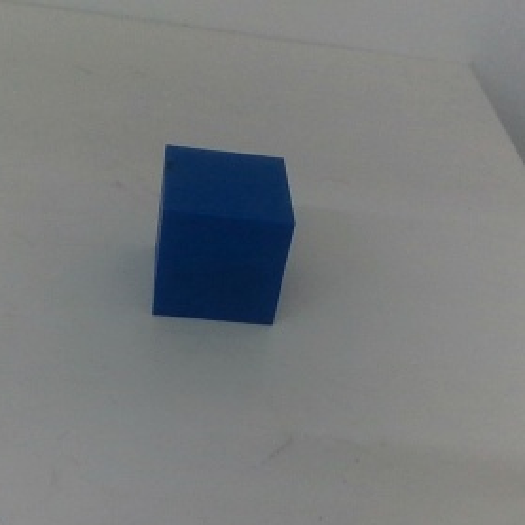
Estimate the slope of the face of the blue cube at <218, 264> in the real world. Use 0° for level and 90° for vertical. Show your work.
Normal (right, down, forward): x=0.09, y=0.51, z=-0.86
Up: x=0.21, y=-0.80, z=-0.56
Result: 85 deg
